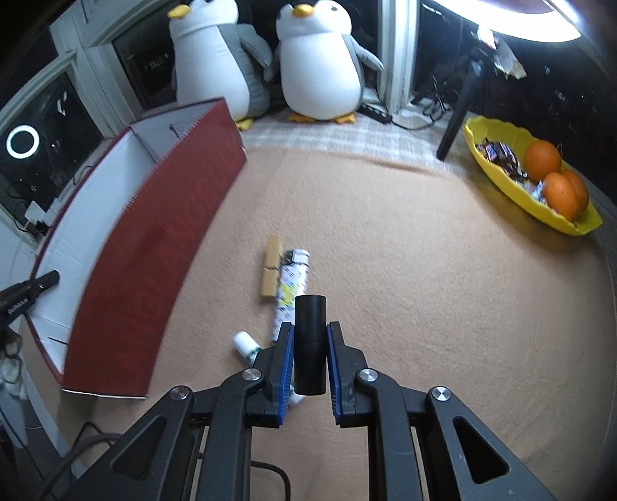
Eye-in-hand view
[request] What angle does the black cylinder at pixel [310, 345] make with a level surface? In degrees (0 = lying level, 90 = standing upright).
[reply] 16°.
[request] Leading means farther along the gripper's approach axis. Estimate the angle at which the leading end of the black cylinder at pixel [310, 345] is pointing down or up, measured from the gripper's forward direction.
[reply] 65° up.
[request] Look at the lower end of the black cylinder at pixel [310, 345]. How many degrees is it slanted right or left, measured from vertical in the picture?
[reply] 3° left.
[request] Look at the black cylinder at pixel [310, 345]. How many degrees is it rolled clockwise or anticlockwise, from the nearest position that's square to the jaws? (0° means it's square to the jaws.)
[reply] 3° clockwise.
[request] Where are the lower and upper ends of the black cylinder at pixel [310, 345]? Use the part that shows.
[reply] [308, 395] and [312, 295]
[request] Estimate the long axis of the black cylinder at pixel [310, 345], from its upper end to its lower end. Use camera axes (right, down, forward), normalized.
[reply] [-0.04, 0.97, -0.24]
